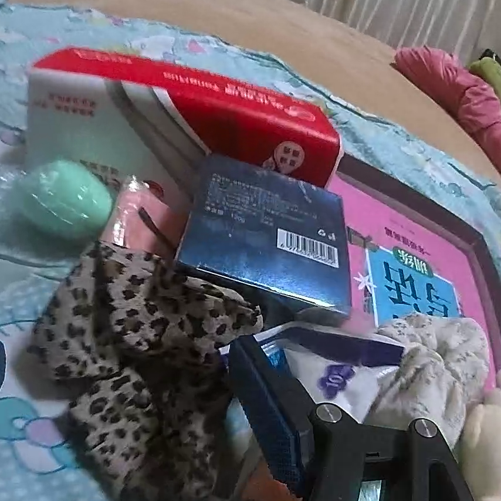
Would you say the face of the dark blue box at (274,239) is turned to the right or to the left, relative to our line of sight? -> Right.
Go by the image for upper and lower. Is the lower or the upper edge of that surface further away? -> Upper.
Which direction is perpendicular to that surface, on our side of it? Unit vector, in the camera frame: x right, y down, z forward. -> x=0.33, y=-0.60, z=-0.72
